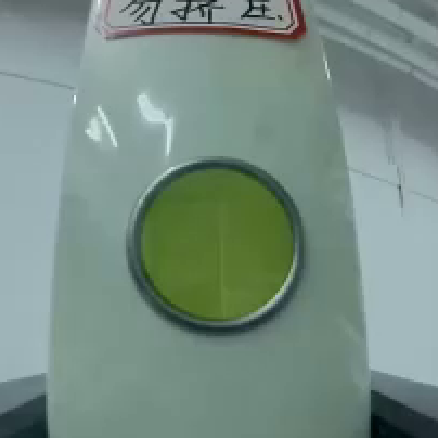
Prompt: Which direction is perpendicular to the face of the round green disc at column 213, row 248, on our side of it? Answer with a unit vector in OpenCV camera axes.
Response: (0.09, -0.29, -0.95)

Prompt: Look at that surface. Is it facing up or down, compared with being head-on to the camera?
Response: Up

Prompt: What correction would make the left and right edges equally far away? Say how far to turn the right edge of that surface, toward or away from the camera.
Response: Turn it 4 degrees toward the camera

